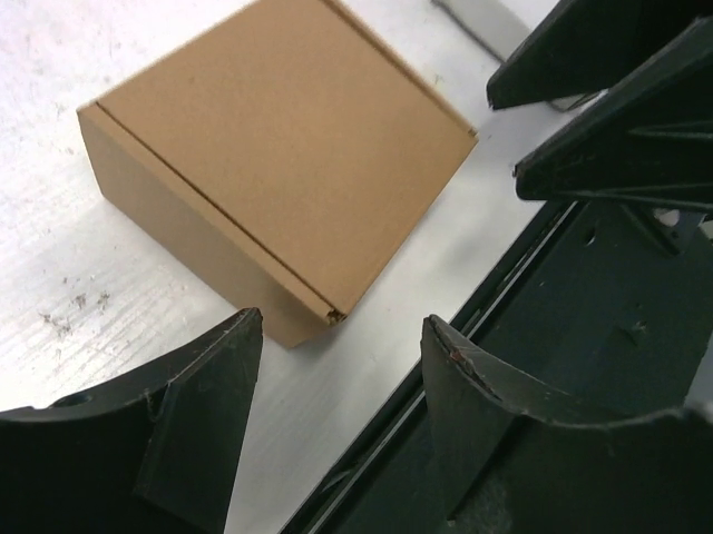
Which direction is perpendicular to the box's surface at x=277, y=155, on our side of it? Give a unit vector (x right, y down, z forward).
[0.38, -0.30, -0.88]

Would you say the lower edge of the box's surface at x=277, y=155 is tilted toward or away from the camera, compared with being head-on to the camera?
toward the camera

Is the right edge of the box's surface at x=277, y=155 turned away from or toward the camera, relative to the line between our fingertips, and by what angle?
away from the camera by 22°

